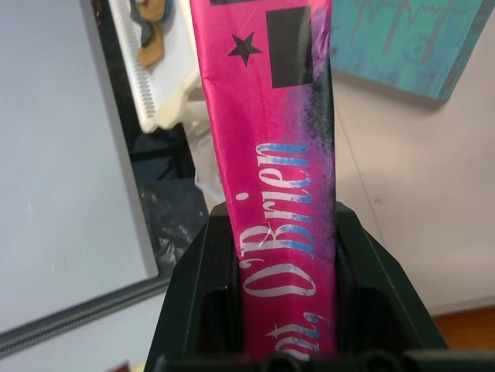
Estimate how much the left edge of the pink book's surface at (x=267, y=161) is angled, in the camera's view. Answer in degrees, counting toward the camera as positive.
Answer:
0
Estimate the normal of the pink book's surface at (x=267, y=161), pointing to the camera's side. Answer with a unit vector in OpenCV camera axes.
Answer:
[-0.06, 0.16, -0.99]
